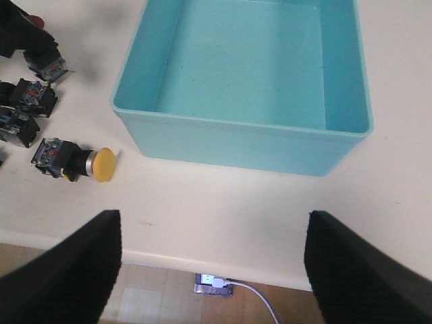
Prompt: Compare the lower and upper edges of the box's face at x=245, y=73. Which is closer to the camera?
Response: The lower edge

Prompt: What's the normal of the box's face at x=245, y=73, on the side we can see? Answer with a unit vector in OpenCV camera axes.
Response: [0.01, -0.46, -0.89]

